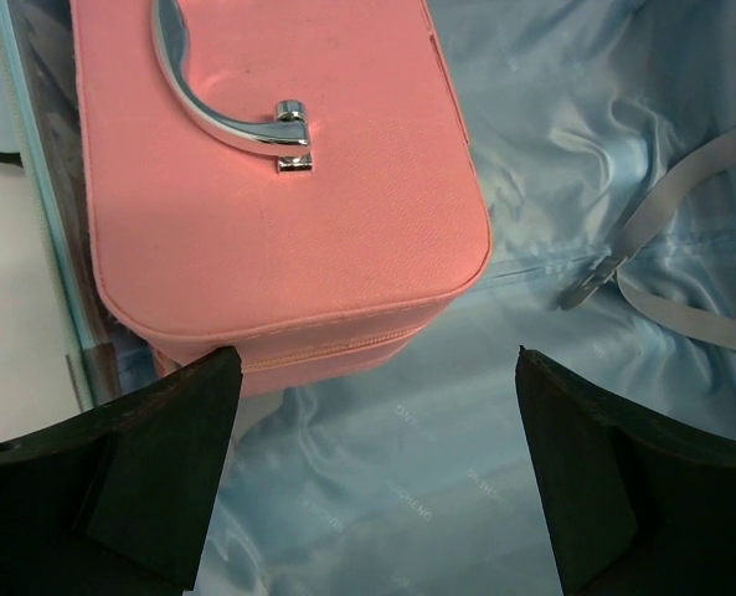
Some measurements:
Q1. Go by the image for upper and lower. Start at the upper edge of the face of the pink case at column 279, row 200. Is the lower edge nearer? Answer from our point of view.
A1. yes

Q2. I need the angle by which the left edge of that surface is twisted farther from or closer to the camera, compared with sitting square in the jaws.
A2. closer by 15°

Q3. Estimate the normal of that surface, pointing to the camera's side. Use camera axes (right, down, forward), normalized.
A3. x=0.19, y=-0.23, z=-0.95

